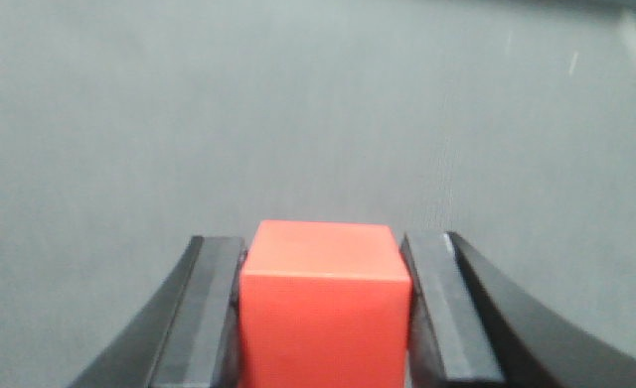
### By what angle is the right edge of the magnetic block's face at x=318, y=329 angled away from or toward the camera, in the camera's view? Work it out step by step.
Normal (right, down, forward): [0.01, 0.25, -0.97]
Result: Away by 1°.

